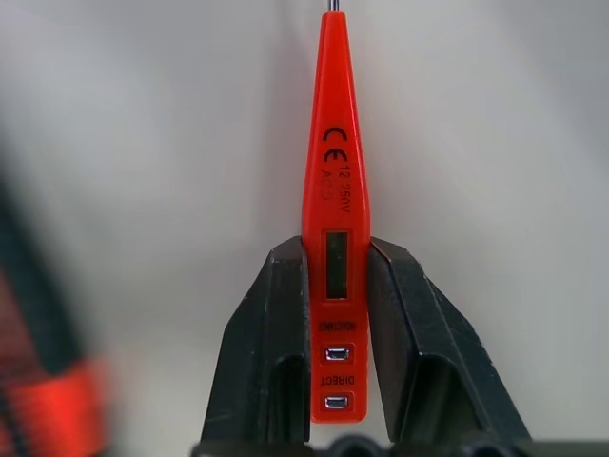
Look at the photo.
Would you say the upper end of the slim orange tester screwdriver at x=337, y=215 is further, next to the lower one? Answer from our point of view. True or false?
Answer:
false
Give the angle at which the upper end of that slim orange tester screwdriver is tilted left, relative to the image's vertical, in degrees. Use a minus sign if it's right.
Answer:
1
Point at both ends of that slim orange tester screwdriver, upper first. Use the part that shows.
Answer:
x=332, y=0 and x=340, y=422
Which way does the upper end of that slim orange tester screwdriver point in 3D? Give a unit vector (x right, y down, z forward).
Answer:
(-0.03, -0.99, -0.15)
